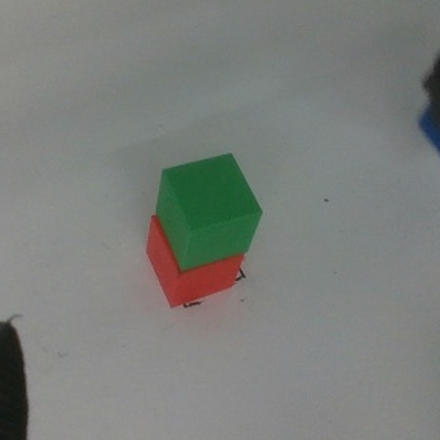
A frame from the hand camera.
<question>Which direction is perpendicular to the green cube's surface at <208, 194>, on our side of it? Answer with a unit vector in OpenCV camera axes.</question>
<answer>x=0.18, y=-0.48, z=-0.86</answer>
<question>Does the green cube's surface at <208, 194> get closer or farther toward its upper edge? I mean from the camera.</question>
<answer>farther</answer>
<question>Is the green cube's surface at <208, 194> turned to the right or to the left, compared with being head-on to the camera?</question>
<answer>right</answer>
